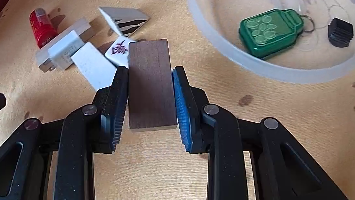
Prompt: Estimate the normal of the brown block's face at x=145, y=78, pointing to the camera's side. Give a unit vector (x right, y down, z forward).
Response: [0.06, -0.35, -0.94]

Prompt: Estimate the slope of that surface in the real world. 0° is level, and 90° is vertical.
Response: 13 degrees.

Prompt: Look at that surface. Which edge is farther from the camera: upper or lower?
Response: Upper.

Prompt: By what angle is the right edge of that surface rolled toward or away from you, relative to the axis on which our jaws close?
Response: 3 degrees toward.

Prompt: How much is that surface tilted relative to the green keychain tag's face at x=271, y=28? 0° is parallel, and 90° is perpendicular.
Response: 15 degrees.

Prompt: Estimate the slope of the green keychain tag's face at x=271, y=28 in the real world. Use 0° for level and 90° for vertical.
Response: 3 degrees.

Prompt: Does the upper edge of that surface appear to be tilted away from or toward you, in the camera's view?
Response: Away.

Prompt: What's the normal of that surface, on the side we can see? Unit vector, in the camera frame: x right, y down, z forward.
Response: [-0.20, -0.38, -0.90]

